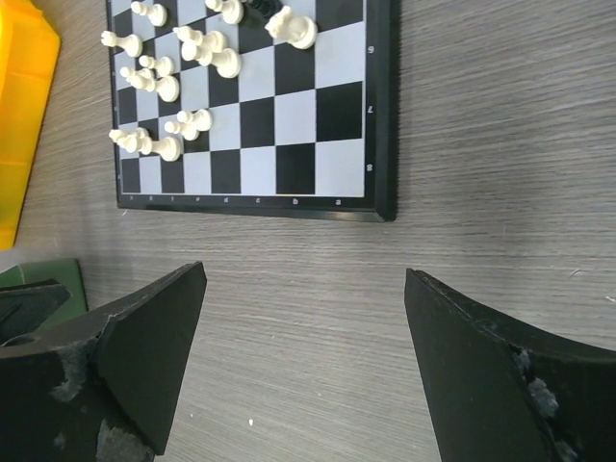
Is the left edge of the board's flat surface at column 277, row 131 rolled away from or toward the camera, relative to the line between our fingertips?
Away from the camera
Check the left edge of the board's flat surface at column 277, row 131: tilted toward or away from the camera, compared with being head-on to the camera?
Away from the camera
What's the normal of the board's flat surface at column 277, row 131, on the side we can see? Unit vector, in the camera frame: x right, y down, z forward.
(-0.57, 0.10, -0.82)
